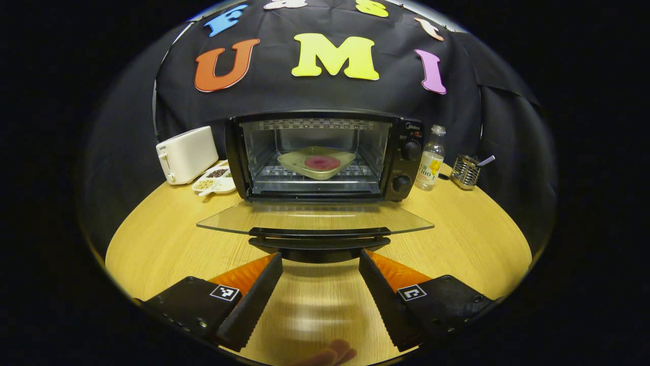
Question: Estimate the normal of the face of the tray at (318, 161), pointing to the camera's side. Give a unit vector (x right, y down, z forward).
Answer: x=0.02, y=-0.80, z=-0.59

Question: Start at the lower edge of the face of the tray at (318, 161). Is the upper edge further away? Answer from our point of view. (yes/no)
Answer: Yes

